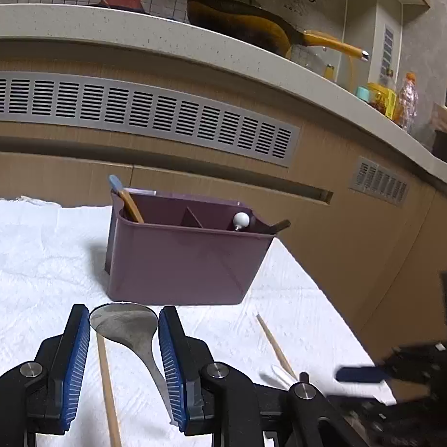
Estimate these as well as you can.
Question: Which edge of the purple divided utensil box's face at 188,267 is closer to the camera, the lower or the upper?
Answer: the upper edge

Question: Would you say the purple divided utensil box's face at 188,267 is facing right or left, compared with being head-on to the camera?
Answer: right

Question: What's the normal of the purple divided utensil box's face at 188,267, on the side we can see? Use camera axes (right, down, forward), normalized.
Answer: (0.40, 0.49, -0.78)

